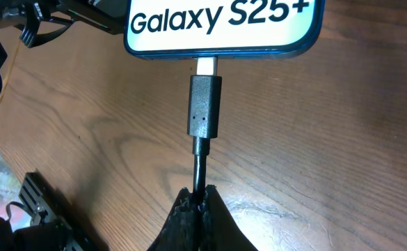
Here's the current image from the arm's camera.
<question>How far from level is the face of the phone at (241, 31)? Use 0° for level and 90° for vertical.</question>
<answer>15°</answer>
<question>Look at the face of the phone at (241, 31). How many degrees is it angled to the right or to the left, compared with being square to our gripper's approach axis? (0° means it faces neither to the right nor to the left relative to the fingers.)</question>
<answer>24° to the left</answer>
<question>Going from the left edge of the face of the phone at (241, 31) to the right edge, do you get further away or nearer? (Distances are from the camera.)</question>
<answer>Nearer</answer>
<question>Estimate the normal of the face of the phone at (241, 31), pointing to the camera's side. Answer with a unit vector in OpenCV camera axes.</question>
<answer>x=-0.33, y=0.02, z=-0.94</answer>
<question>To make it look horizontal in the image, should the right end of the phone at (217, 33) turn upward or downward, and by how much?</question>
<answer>Turn it 1° downward</answer>
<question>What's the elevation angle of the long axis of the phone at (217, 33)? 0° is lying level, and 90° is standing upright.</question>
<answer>11°</answer>
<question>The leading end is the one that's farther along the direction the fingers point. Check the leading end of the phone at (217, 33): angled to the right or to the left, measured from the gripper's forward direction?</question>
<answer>To the left</answer>
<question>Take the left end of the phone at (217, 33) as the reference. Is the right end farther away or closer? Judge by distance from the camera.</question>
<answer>Closer</answer>
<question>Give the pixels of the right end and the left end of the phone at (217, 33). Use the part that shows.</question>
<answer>(320, 31) and (123, 35)</answer>
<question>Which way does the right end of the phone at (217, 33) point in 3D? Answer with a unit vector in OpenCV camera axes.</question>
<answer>x=0.93, y=0.14, z=-0.34</answer>
